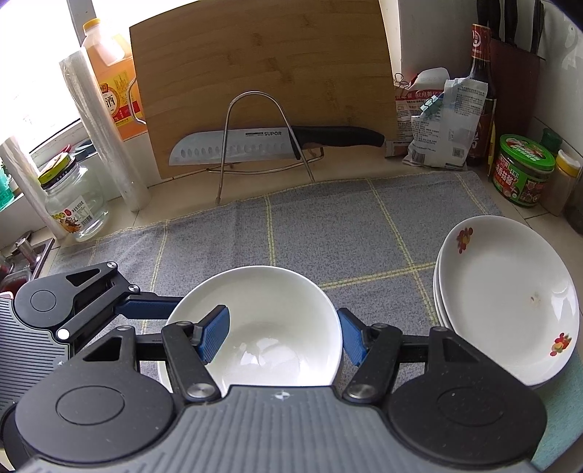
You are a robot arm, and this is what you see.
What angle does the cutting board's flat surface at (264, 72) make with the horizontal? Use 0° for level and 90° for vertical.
71 degrees

